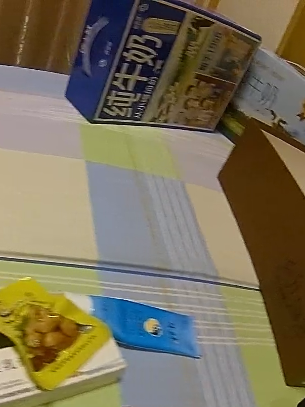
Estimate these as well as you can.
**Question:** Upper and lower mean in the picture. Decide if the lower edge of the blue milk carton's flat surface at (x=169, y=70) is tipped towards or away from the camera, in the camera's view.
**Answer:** away from the camera

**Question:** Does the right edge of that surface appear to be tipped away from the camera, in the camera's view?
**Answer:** yep

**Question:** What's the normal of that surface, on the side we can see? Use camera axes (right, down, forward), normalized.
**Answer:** x=0.50, y=0.70, z=-0.51

